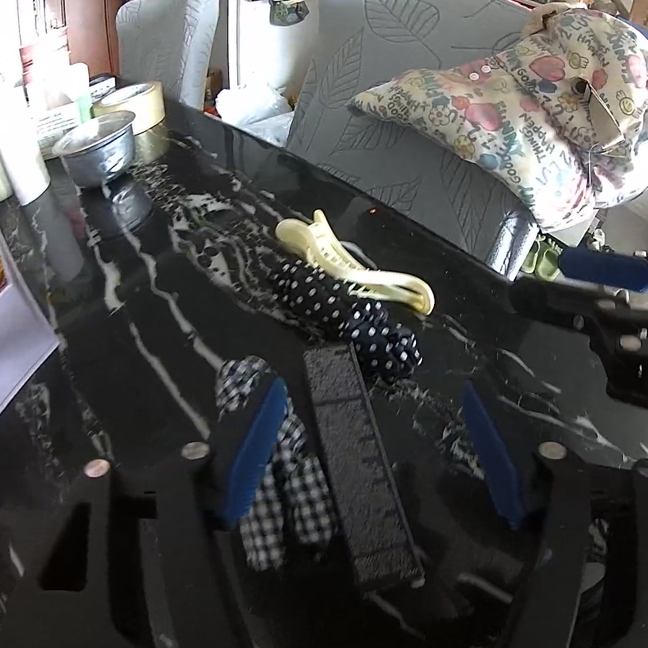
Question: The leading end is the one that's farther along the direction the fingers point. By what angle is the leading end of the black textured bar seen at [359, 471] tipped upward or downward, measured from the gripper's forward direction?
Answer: upward by 35 degrees

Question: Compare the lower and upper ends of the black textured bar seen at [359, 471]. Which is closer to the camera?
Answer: the lower end

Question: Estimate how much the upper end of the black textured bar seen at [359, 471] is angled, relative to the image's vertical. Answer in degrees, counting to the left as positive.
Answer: 16

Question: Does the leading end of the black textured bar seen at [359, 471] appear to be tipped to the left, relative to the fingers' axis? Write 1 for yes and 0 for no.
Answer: 1

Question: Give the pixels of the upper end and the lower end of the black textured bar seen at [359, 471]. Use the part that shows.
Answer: [327, 346] and [396, 591]

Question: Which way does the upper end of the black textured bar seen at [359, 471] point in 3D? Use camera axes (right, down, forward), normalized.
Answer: x=-0.19, y=-0.80, z=0.56

